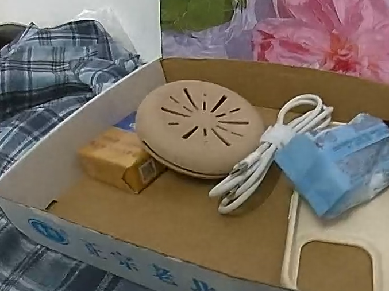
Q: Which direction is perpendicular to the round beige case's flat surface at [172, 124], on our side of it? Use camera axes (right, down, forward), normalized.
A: x=0.22, y=-0.67, z=-0.71
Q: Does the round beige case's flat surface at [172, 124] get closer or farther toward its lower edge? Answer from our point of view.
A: Closer
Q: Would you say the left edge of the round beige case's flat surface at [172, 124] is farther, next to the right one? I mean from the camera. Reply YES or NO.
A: NO
